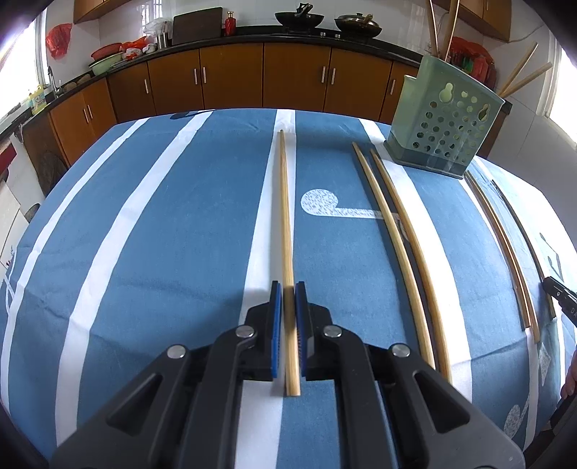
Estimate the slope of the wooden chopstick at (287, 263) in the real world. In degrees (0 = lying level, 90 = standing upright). 2°
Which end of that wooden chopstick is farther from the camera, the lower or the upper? upper
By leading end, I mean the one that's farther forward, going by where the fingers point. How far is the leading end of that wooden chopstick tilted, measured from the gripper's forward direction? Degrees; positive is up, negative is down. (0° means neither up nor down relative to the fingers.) 35
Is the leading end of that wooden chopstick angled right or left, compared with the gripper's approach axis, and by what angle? left by 3°
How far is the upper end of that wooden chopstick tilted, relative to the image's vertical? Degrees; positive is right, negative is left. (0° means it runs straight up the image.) -3
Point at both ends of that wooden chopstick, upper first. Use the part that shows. (281, 130) and (293, 396)
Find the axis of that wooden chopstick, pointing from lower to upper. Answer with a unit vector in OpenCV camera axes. (-0.04, -0.76, 0.64)
